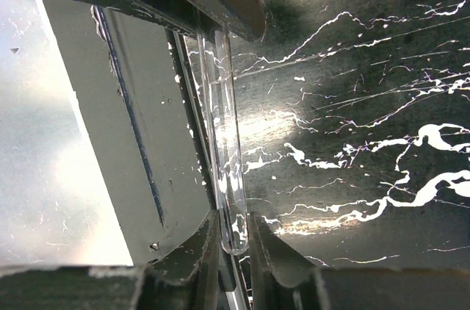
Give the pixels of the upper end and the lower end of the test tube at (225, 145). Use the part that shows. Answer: (211, 26) and (238, 255)
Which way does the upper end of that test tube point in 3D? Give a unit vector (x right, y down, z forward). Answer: x=-0.11, y=-0.99, z=-0.12
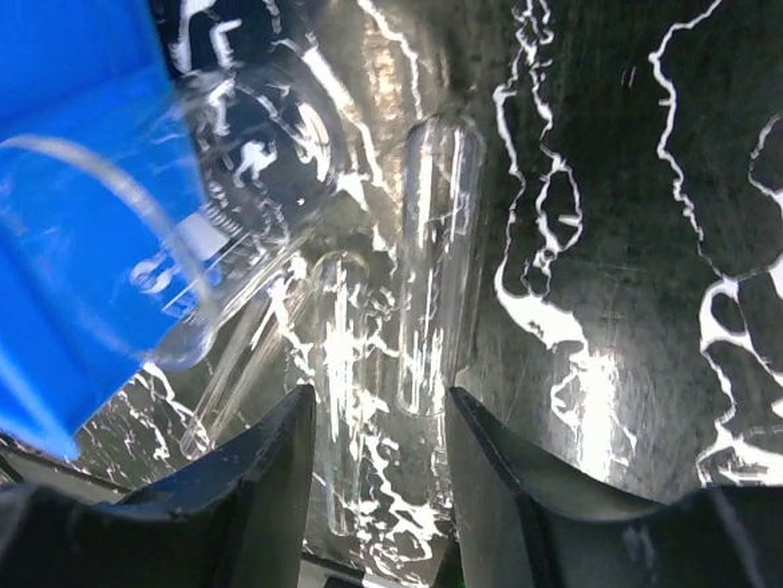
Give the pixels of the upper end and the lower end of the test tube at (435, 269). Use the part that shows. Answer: (445, 113) and (425, 416)
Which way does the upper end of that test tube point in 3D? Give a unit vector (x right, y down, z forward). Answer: x=0.00, y=-0.78, z=-0.63
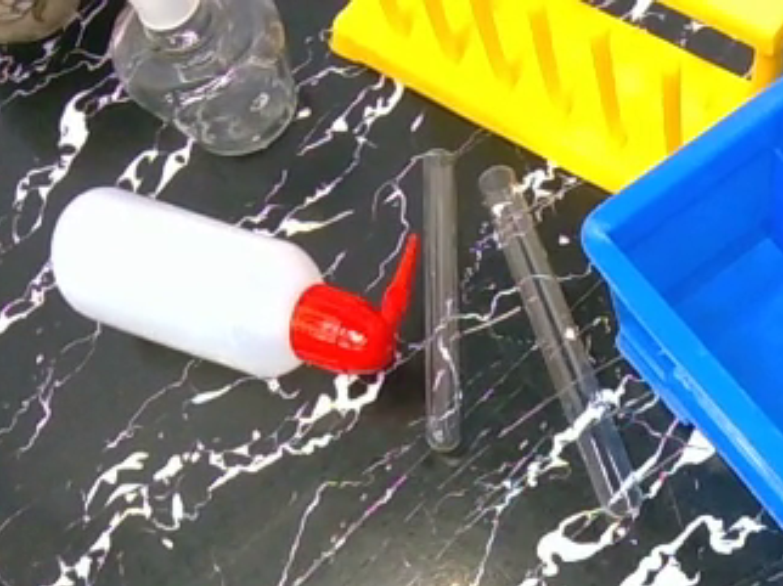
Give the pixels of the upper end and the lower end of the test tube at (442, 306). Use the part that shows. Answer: (440, 149) and (444, 451)
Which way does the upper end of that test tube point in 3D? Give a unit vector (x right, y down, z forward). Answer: x=0.03, y=-0.88, z=0.47
